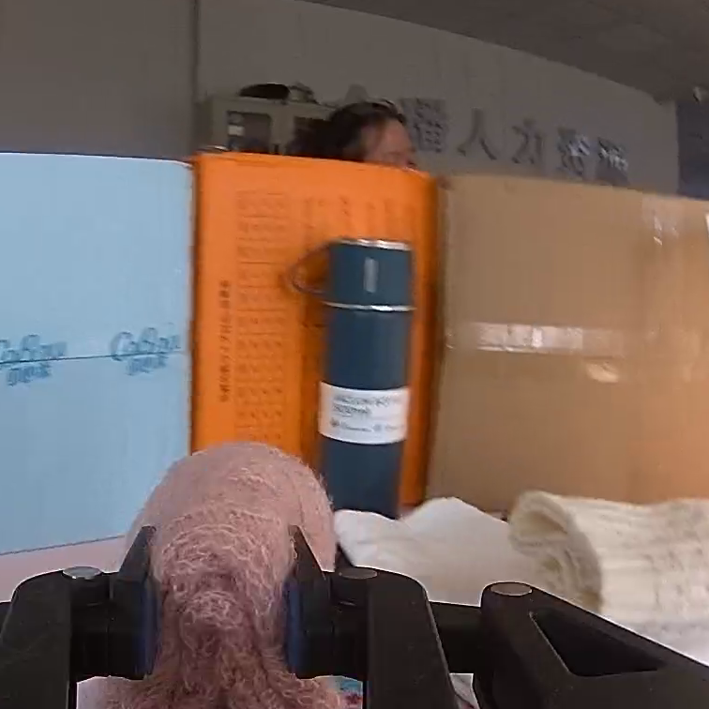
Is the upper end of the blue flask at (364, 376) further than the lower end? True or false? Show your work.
Ends: upper (363, 239); lower (361, 513)
Axis, lower to upper (right, down, forward): [0.00, -0.99, -0.14]
Result: false
